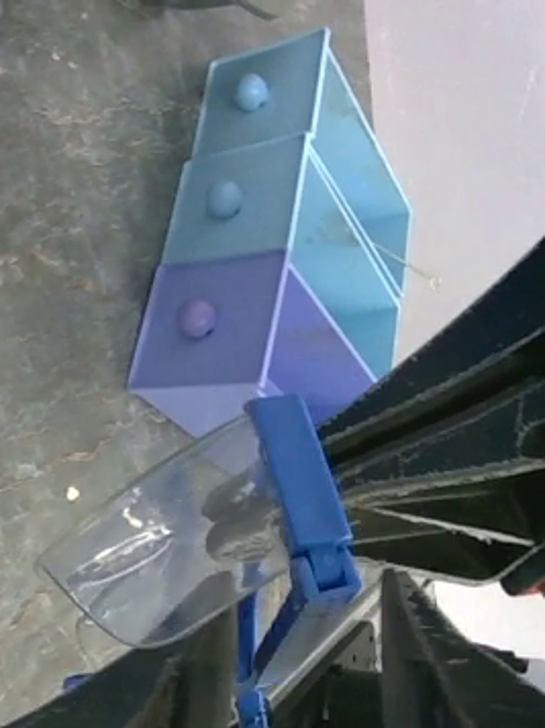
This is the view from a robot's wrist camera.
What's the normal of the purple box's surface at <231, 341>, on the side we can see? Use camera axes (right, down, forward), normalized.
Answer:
x=-0.45, y=-0.47, z=-0.76
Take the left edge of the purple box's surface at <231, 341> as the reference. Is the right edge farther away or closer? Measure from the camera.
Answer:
closer
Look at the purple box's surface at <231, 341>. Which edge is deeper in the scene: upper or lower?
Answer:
upper
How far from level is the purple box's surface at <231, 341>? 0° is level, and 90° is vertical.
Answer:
90°
